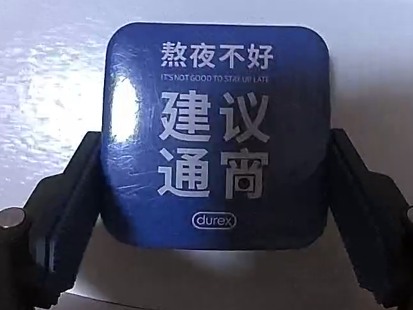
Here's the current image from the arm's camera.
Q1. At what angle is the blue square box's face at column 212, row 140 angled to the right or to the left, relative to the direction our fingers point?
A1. left by 3°

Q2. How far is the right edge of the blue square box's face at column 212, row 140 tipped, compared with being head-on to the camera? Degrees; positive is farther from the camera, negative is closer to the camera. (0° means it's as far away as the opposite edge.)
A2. -2

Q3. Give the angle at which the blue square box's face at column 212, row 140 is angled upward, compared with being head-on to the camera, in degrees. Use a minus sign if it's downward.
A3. -5

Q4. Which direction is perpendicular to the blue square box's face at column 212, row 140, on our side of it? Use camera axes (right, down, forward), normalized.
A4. x=-0.05, y=0.12, z=-0.99

